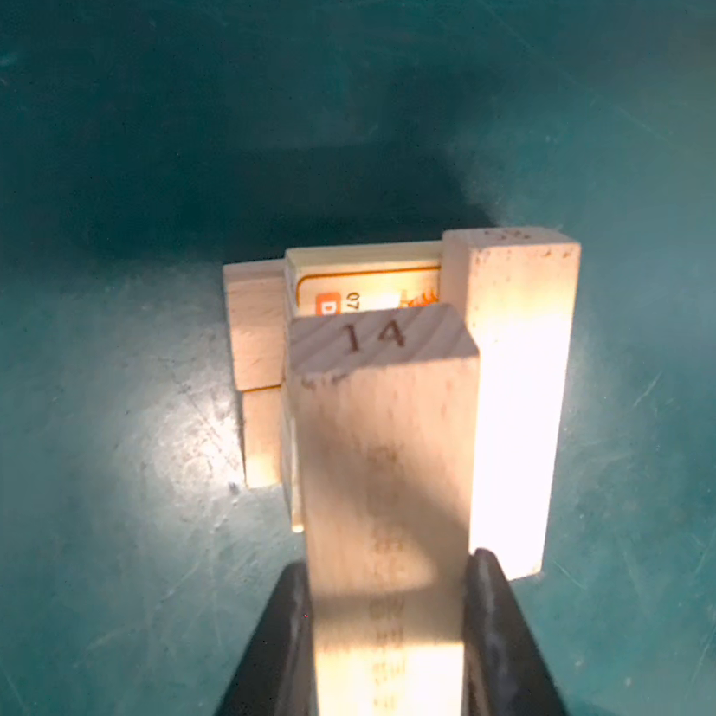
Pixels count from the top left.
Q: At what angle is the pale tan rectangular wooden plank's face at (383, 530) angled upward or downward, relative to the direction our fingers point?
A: 8 degrees upward
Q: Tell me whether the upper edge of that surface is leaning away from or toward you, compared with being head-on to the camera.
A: toward me
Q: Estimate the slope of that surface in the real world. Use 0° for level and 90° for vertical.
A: 10 degrees
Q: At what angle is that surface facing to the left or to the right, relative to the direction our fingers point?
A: 7 degrees to the right
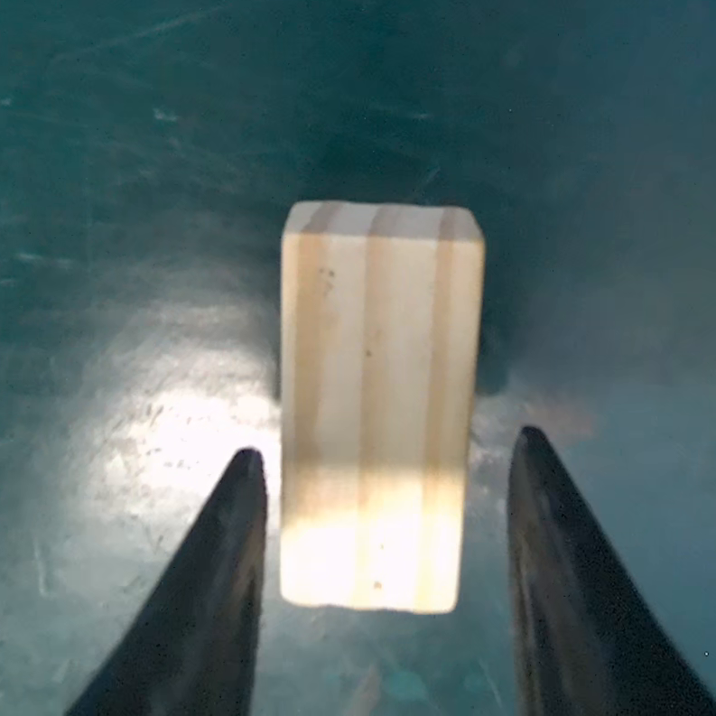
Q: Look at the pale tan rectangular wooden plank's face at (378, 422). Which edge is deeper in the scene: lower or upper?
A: the lower edge
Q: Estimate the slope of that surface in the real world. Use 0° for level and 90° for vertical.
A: 2 degrees
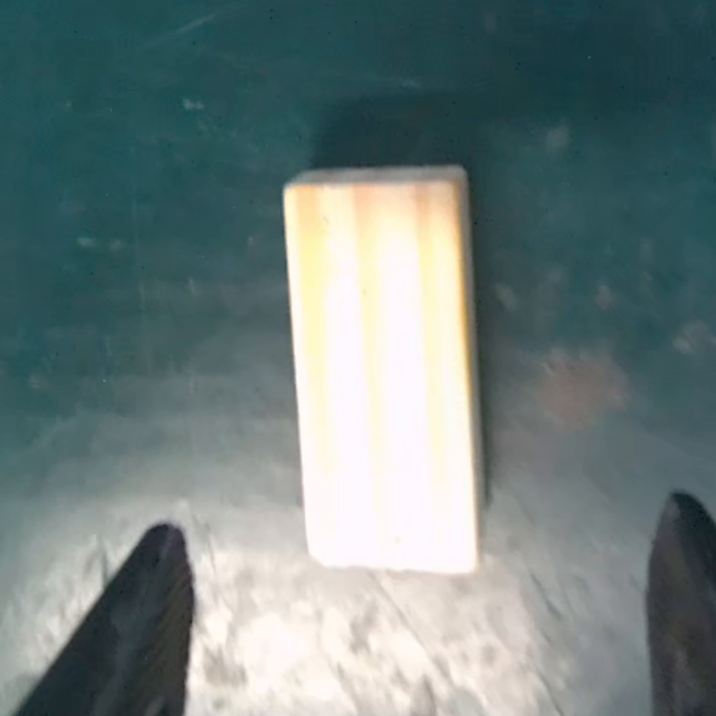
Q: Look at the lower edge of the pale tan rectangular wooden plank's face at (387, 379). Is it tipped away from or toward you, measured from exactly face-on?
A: away from me
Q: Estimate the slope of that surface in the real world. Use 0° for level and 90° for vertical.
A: 0 degrees
